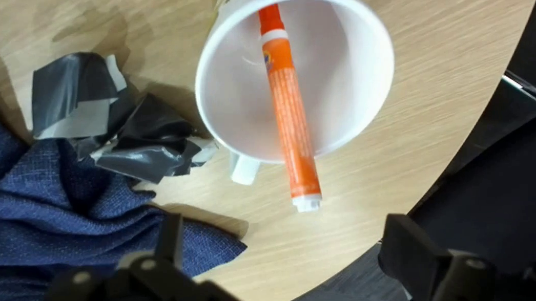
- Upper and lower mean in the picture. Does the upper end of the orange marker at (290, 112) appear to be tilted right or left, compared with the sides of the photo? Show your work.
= Ends: upper (268, 6); lower (311, 210)
Result: left
